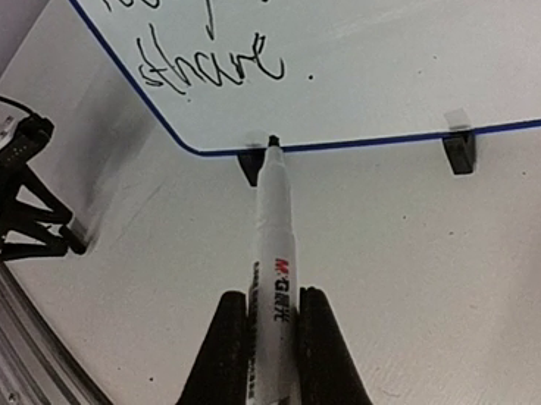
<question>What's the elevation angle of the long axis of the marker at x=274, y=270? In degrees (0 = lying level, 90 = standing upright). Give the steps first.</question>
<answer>Ends: upper x=275, y=137; lower x=274, y=404
Axis, lower to upper (right, down, forward): x=0.01, y=-0.68, z=0.74
Up: x=-0.49, y=-0.29, z=-0.82
Result: 25°</answer>
